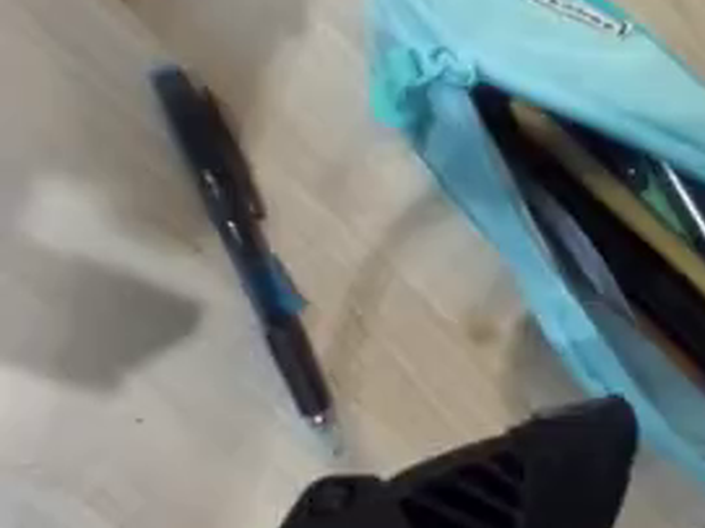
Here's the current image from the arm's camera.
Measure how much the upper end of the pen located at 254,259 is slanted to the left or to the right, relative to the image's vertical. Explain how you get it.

Ends: upper 175,66; lower 326,434
Result: 22° to the left

